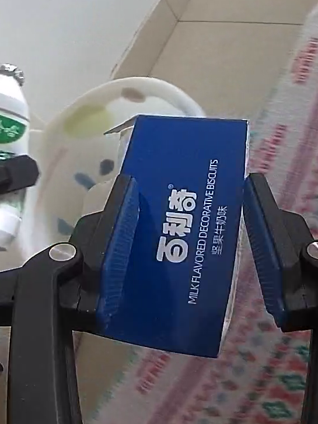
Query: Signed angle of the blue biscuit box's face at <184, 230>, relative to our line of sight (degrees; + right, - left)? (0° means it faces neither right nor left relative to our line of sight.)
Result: -7
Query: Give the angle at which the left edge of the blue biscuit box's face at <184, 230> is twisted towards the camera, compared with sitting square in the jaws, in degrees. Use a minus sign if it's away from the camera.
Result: -6
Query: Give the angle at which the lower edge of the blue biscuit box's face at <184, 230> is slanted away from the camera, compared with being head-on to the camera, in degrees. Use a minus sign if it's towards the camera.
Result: -17
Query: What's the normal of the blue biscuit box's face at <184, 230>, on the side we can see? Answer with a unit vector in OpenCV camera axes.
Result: (-0.17, -0.34, -0.92)
